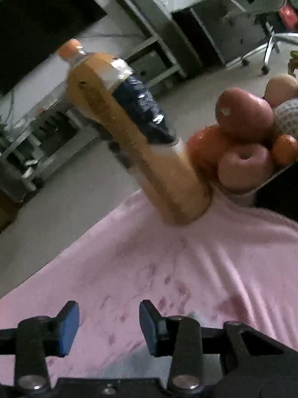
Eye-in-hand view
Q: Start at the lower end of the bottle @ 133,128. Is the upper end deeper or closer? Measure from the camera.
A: closer
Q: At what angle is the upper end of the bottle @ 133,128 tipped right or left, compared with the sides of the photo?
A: 36 degrees left
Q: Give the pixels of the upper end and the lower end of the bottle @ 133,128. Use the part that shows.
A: 64,44 and 194,220
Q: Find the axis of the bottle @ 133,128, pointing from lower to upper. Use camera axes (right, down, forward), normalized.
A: x=-0.52, y=-0.71, z=-0.48
